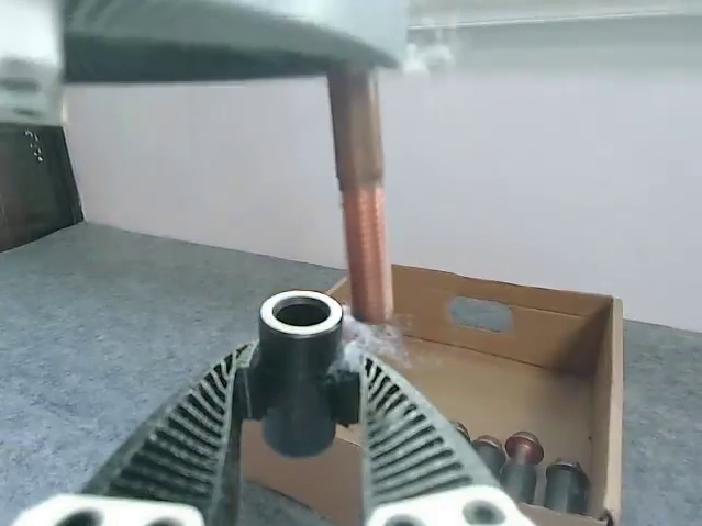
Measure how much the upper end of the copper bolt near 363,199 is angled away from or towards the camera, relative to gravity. Away by 11 degrees
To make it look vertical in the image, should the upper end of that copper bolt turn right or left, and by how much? Turn it right by 5 degrees
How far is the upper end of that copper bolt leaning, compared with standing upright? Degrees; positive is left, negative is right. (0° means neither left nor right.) 3
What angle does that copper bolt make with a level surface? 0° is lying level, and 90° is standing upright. 79 degrees
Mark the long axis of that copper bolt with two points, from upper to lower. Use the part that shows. 352,66 and 373,324
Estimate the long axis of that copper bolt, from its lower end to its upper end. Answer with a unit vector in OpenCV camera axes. x=-0.09, y=-0.97, z=-0.21
